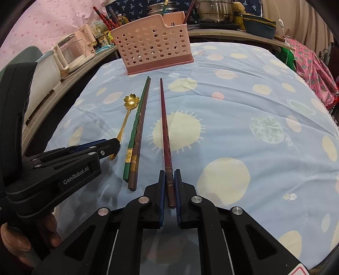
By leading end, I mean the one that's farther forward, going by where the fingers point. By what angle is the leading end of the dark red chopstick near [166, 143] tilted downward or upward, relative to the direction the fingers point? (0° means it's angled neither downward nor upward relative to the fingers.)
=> Up by 37°
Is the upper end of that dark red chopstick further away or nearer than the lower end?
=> Further away
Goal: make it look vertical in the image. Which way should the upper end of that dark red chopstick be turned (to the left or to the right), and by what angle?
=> Turn it right by 5°
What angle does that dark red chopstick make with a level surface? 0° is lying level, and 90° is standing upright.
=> 1°
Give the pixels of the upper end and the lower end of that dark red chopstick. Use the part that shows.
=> [160, 78] and [172, 208]
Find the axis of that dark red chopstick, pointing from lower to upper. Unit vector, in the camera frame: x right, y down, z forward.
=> [-0.08, -0.76, 0.64]
